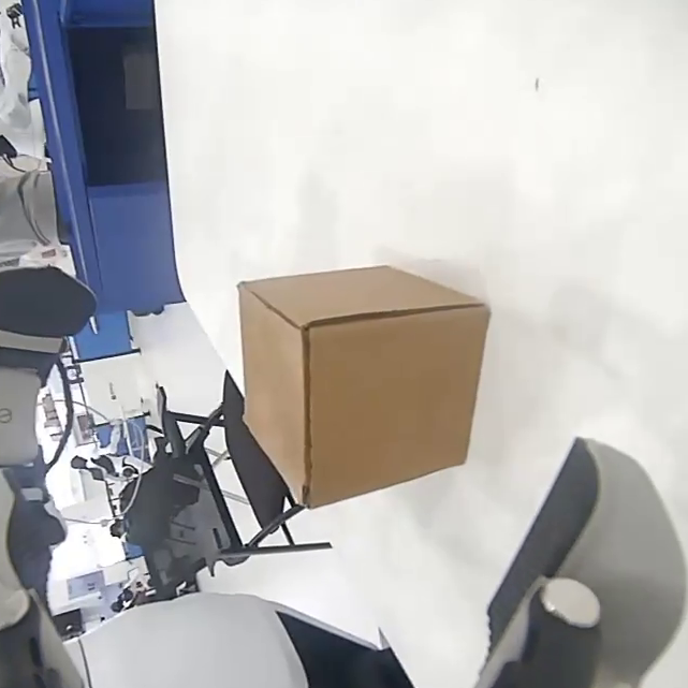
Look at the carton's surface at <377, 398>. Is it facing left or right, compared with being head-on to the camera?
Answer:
Right
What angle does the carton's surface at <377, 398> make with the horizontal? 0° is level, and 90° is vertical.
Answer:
88°
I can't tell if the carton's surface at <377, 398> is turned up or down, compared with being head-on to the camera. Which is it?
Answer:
Down
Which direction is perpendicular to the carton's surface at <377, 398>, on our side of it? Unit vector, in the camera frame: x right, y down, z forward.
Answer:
x=0.47, y=0.26, z=-0.84
